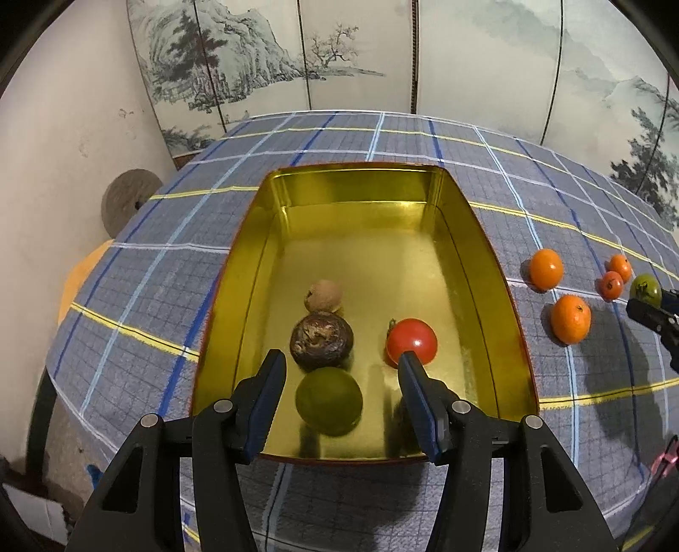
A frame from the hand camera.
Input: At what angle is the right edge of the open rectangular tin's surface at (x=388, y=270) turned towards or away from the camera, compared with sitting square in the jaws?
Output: Towards by 4°.
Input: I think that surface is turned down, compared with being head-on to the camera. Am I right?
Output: No.
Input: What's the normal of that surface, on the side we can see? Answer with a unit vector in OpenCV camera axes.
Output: [-0.06, -0.62, -0.79]
